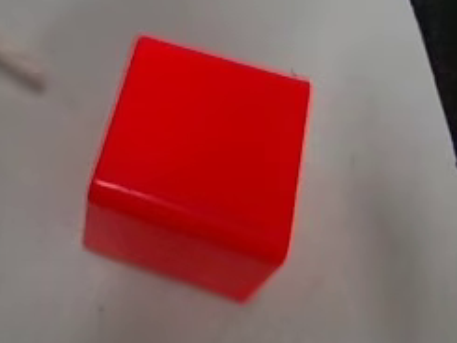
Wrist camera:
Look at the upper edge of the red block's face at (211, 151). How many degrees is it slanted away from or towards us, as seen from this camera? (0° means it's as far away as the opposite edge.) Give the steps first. Normal (right, down, forward): (0.17, -0.34, -0.93)
Result: 21° away
